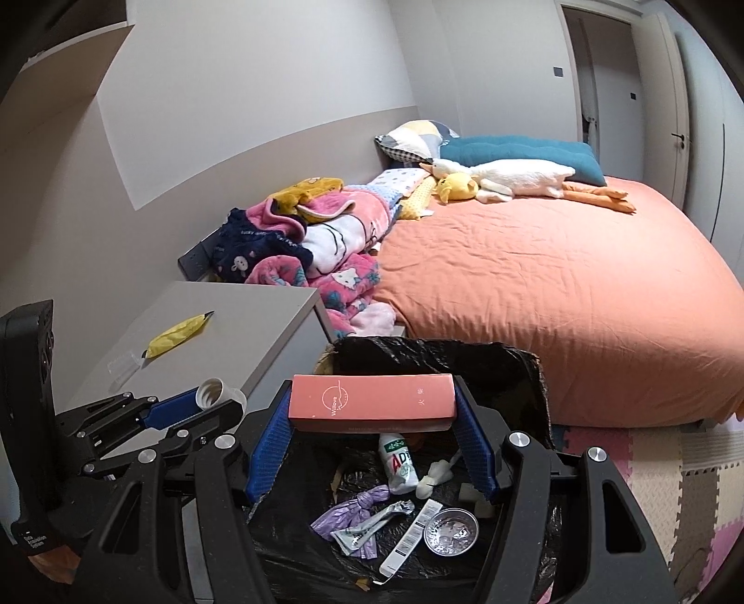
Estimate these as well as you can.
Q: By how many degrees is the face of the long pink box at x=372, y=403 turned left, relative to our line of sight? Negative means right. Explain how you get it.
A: Normal (right, down, forward): (-0.01, -0.63, -0.77)
Result: 1
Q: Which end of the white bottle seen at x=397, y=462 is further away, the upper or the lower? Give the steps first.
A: Ends: upper x=387, y=431; lower x=407, y=493
Axis, lower to upper (right, down, forward): (-0.25, -0.64, 0.73)
Result: Upper
